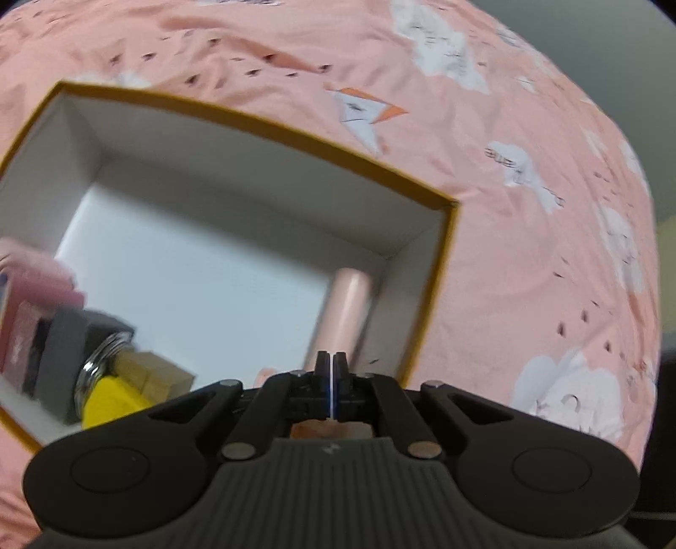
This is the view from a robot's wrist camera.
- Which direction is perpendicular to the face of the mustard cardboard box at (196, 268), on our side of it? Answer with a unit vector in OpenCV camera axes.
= (0.20, -0.23, -0.95)
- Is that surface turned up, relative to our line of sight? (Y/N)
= Y
